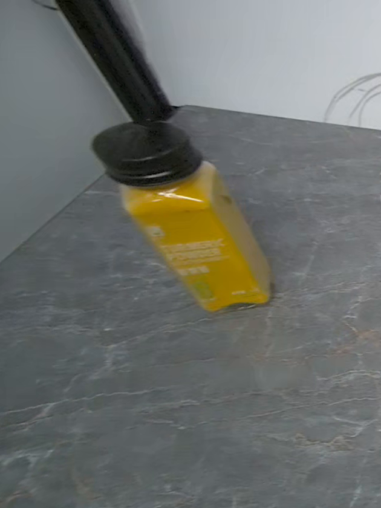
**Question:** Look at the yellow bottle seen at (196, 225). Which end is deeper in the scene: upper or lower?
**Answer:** lower

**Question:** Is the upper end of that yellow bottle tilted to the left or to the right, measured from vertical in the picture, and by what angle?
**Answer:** left by 32 degrees

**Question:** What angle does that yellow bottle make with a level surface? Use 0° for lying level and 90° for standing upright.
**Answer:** 86 degrees

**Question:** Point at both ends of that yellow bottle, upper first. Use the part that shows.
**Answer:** (131, 122) and (248, 309)

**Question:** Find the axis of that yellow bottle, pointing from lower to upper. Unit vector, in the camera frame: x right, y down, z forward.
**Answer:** [-0.39, -0.79, -0.48]

